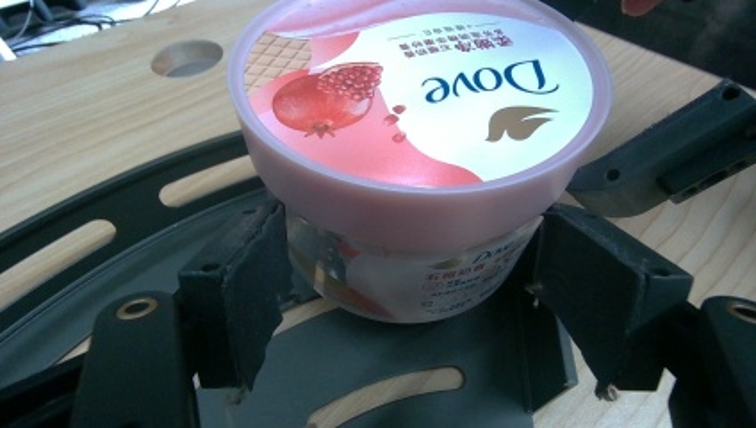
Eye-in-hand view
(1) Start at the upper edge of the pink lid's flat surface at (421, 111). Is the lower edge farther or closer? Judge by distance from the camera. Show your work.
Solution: Normal (right, down, forward): (-0.01, -0.57, -0.82)
Result: Closer
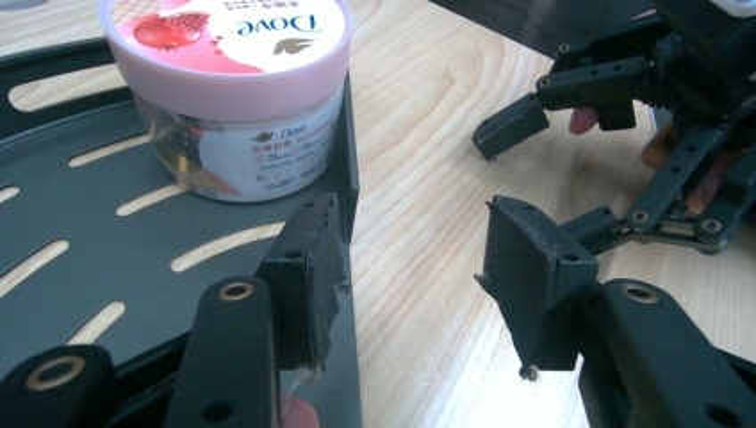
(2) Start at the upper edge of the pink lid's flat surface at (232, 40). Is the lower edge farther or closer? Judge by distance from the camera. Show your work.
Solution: Normal (right, down, forward): (0.16, -0.58, -0.80)
Result: Closer
